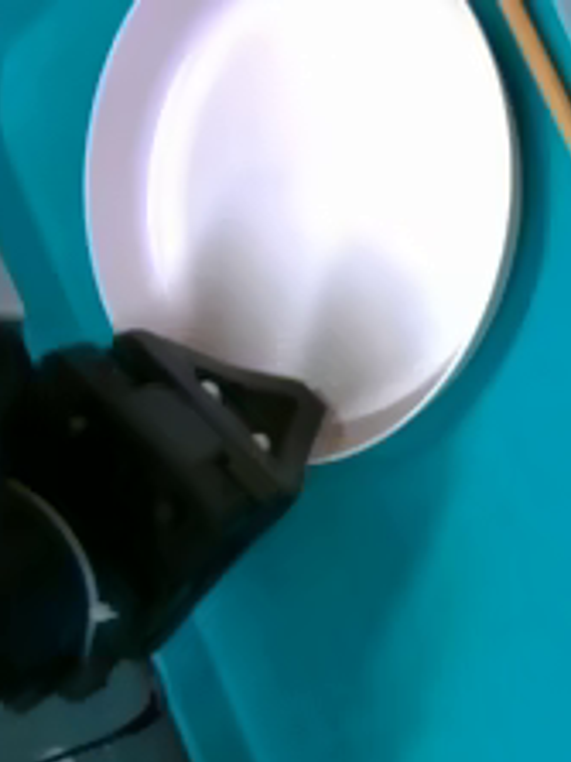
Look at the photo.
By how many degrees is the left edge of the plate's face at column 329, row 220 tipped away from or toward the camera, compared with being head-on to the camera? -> 42° away from the camera
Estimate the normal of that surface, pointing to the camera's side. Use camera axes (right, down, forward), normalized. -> [-0.69, -0.04, -0.72]
